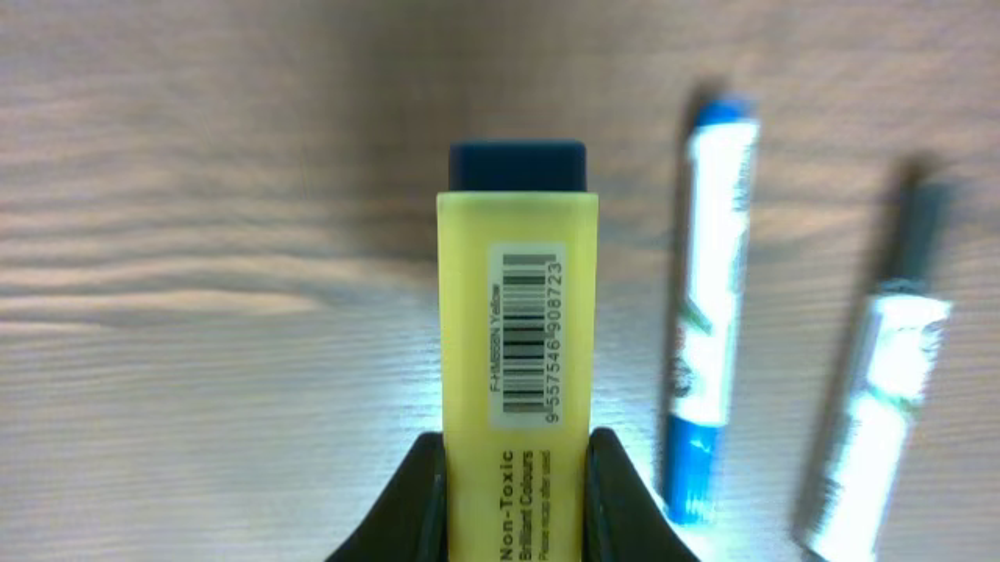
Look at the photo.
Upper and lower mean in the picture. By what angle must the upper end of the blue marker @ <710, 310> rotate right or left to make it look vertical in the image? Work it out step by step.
Ends: upper <737, 97>; lower <681, 524>
Result: turn it left by 7 degrees

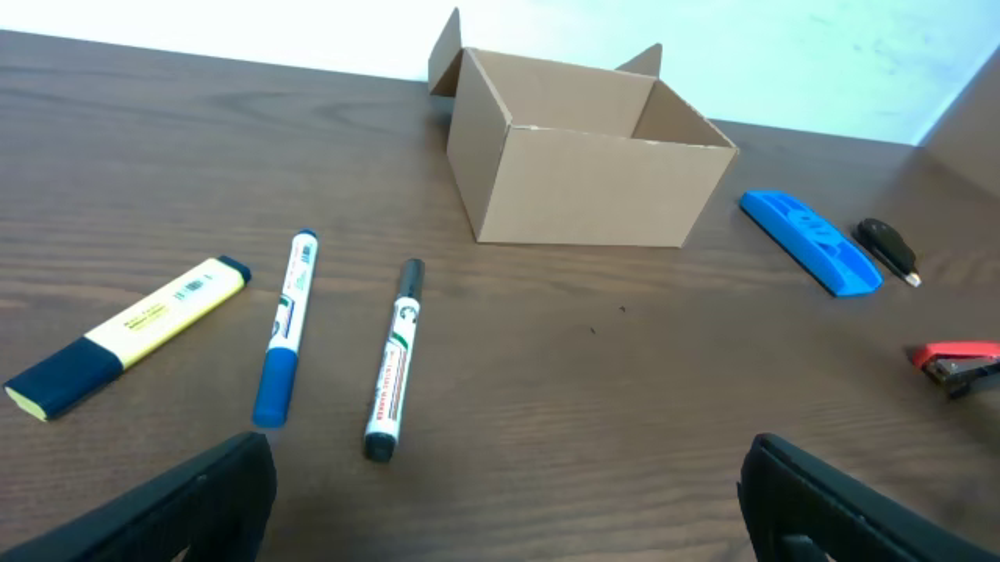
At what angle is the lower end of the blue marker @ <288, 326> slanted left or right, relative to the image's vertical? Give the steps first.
Ends: lower <267, 427>; upper <307, 230>
Result: left by 11 degrees

